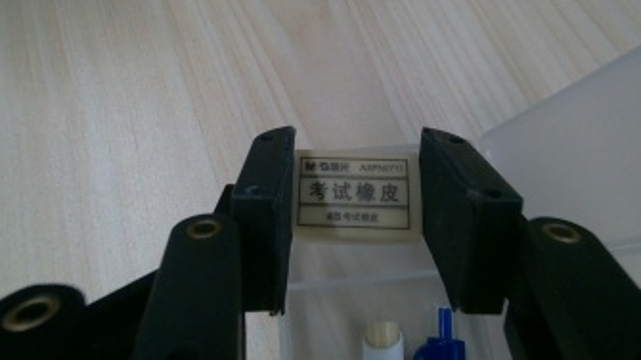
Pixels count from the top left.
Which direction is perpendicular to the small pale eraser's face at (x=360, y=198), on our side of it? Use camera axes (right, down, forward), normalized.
[-0.04, -0.09, -0.99]

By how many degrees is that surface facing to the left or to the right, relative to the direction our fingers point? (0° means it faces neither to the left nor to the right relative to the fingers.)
4° left

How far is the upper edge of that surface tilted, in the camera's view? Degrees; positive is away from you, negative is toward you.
3

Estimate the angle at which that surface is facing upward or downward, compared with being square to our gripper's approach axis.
30° up

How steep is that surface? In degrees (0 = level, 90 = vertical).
11°

